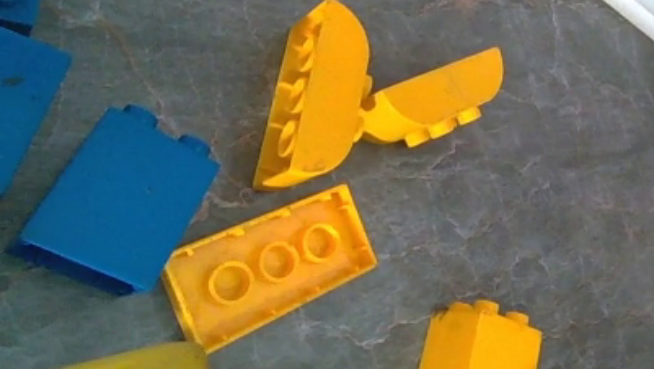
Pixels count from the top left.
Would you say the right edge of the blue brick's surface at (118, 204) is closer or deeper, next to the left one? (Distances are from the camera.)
deeper
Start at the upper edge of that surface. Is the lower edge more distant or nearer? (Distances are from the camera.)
nearer
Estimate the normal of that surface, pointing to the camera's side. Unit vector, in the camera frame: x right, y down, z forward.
(0.45, -0.16, -0.88)
